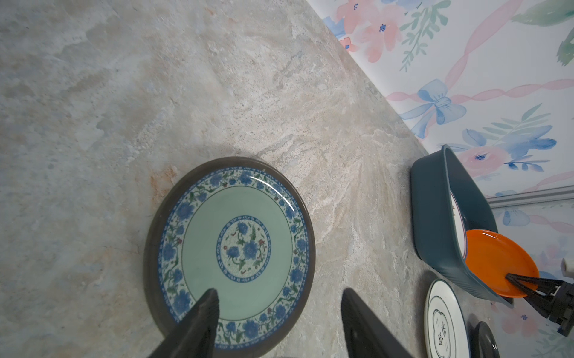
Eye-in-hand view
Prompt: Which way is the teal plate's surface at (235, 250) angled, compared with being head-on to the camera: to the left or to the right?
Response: To the right.

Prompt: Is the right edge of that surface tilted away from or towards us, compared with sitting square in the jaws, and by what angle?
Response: 38° away from us.

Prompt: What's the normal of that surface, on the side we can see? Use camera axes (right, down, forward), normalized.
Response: (0.63, -0.23, -0.74)

